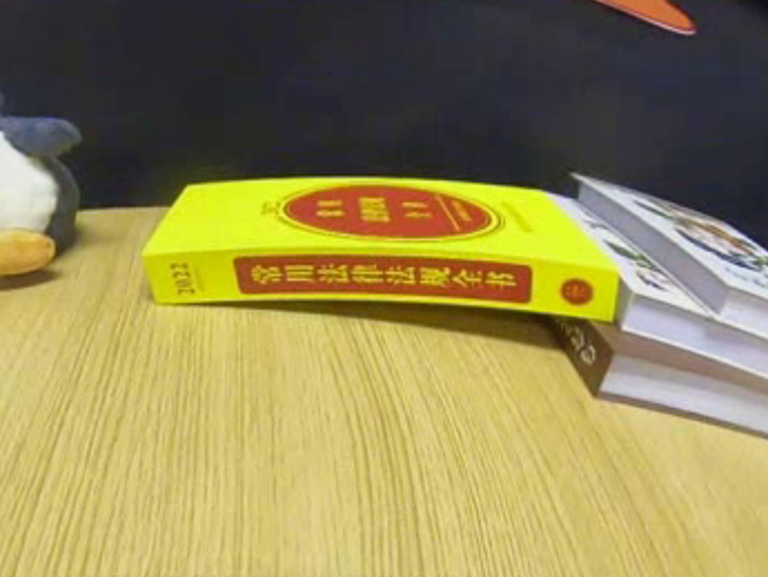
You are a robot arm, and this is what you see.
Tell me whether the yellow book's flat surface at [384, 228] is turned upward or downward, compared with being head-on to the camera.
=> upward
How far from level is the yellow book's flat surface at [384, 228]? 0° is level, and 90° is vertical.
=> 6 deg
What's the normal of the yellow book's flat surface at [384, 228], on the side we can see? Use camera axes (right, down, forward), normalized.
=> [0.00, -0.91, -0.43]
